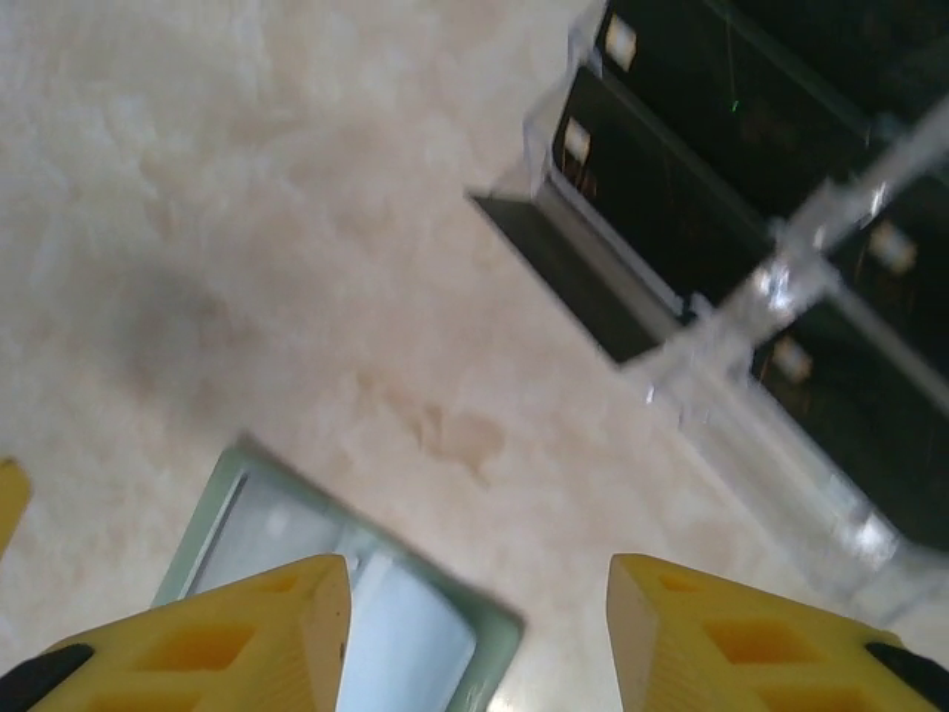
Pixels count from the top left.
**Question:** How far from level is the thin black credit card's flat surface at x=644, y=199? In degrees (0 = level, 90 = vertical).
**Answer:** 64 deg

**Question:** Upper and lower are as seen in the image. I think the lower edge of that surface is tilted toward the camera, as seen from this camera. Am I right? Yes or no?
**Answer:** no

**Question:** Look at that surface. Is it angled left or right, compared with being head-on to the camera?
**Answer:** left

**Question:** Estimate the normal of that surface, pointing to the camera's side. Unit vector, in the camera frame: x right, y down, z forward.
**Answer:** (-0.80, 0.51, -0.30)

